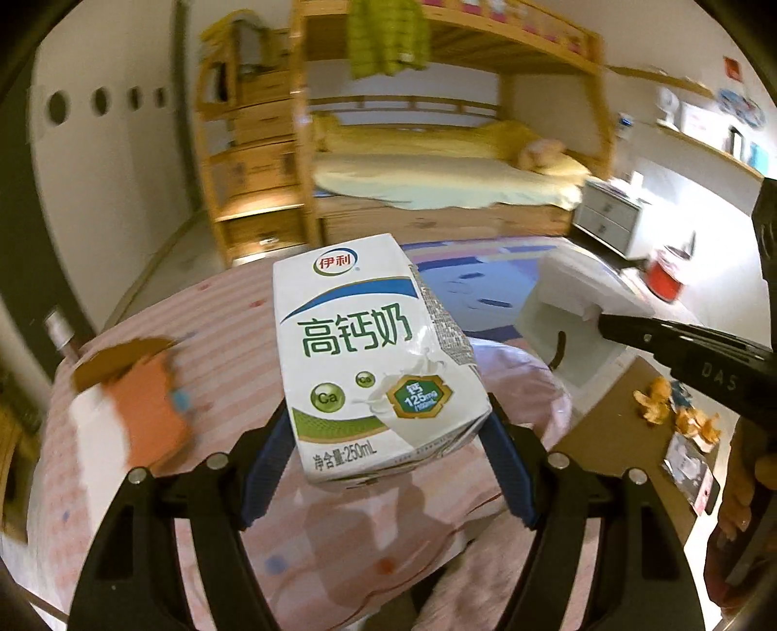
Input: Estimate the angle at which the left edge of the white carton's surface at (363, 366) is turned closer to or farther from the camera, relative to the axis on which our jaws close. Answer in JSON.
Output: {"direction": "closer", "degrees": 1}
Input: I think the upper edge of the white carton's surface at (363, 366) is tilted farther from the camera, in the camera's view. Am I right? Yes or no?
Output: Yes
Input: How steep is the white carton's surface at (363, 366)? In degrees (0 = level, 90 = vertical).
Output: 17°
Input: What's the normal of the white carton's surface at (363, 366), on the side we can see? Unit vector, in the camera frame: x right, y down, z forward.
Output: x=0.03, y=-0.59, z=-0.80
